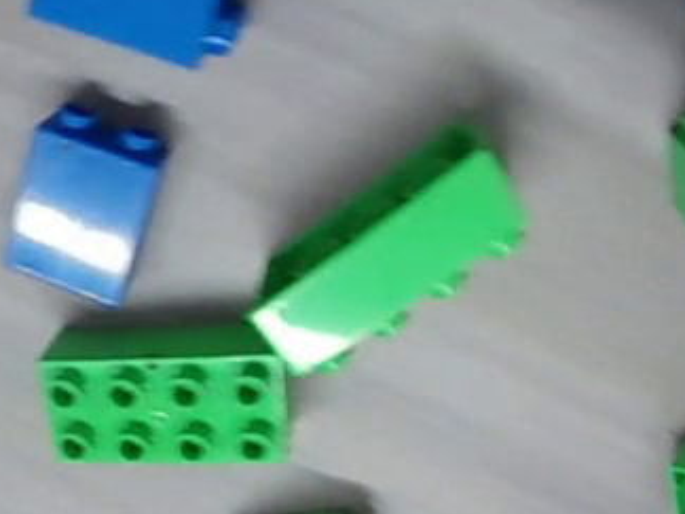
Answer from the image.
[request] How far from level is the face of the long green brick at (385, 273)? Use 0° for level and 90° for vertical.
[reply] 1°
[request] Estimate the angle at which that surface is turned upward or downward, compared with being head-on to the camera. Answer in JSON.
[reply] {"direction": "down", "degrees": 22}
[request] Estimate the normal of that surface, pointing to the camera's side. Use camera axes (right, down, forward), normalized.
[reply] [-0.03, 0.36, -0.93]
